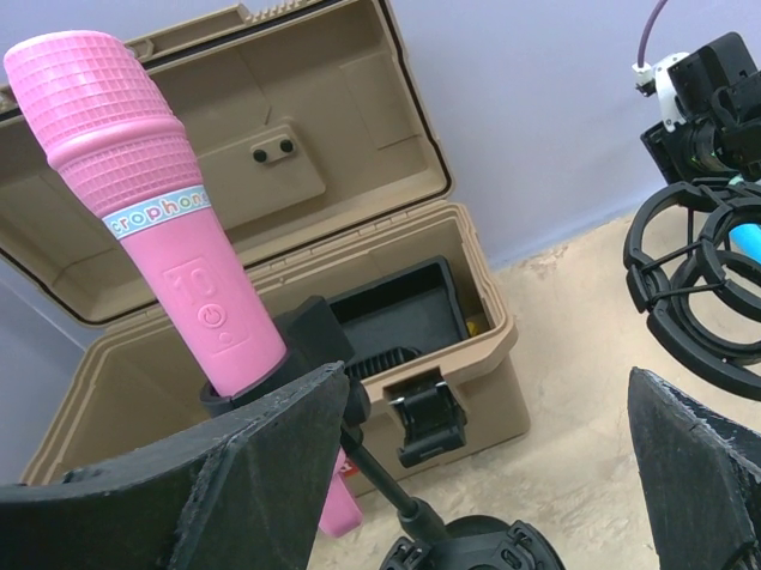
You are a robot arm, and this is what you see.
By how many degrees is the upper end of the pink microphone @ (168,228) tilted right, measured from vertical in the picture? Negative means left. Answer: -32
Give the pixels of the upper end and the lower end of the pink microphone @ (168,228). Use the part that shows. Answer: (47,34) and (261,380)
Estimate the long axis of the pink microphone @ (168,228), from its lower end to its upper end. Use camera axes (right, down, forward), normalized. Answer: (-0.40, -0.88, -0.25)
